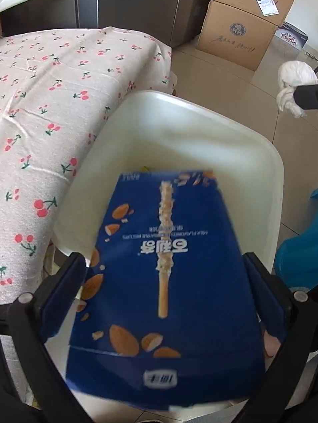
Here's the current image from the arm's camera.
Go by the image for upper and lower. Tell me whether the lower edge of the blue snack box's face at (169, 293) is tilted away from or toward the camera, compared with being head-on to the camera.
toward the camera
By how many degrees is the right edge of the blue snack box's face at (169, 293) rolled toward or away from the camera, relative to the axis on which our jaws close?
toward the camera by 6 degrees
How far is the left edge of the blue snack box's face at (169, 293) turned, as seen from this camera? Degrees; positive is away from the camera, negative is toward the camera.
4
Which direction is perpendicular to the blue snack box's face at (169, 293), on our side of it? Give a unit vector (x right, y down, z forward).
[-0.10, -0.74, -0.67]
